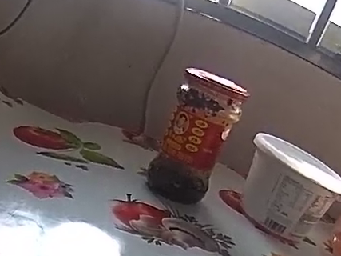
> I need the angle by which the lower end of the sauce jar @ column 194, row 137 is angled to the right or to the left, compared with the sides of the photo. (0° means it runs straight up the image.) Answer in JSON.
{"direction": "left", "degrees": 22}
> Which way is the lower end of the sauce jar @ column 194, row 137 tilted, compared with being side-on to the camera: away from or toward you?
Away
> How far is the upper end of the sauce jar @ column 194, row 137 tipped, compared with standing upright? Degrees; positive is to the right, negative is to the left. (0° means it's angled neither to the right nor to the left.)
-1
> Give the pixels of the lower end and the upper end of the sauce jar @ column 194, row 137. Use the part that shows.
column 169, row 199 and column 218, row 76
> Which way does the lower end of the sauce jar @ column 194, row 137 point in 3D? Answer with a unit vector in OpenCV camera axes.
[-0.34, 0.91, 0.24]
